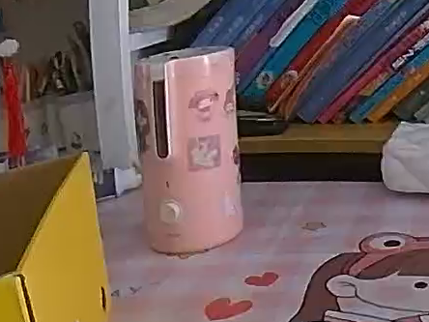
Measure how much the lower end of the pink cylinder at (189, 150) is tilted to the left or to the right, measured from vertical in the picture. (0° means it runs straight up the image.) 2° right
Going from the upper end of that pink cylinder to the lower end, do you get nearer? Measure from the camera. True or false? False
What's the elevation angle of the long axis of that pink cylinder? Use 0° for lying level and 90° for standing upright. 88°
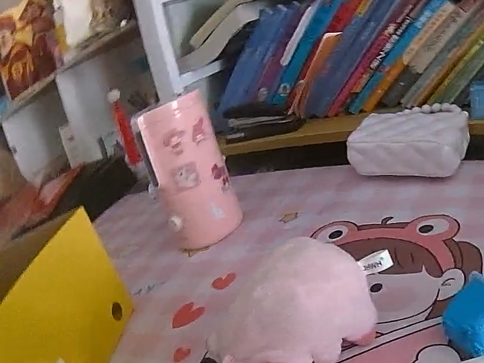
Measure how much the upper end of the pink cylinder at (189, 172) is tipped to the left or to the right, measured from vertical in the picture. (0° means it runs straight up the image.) 14° left
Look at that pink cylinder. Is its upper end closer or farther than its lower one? Closer
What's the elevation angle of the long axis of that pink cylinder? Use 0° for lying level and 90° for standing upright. 83°
